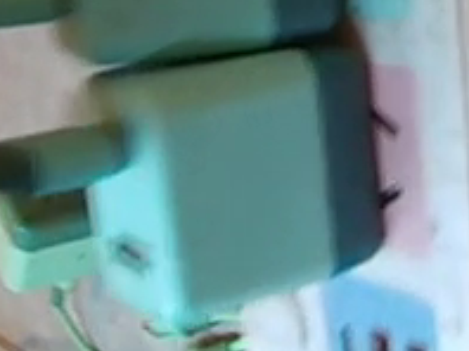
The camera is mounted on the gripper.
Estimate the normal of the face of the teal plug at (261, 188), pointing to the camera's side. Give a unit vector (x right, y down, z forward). [0.49, 0.21, -0.85]
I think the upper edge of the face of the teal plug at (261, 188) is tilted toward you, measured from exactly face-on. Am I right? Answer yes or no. Yes.
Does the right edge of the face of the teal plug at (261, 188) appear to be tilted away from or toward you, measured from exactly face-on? Away.
